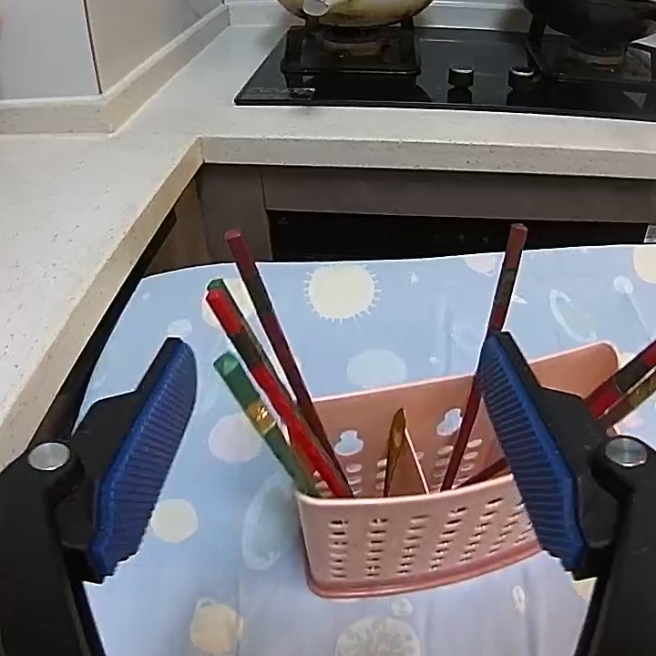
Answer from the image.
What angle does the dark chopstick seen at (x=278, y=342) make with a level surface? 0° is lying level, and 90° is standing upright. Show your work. Ends: upper (x=231, y=229); lower (x=328, y=453)
Axis, lower to upper (right, down, forward): x=-0.28, y=-0.77, z=-0.58
Up: x=-0.04, y=-0.70, z=-0.71
Result: 74°.
